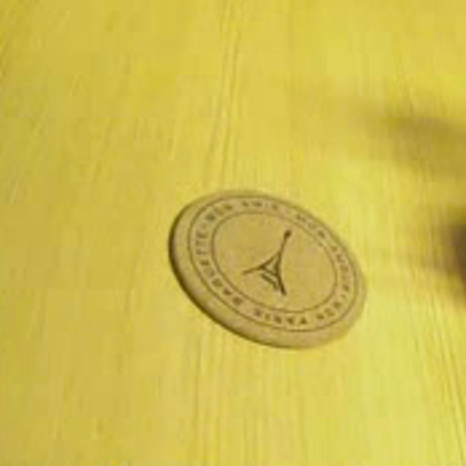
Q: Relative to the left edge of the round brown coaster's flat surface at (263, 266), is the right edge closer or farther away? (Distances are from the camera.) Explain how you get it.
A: Normal (right, down, forward): (0.38, -0.61, -0.69)
Result: farther away
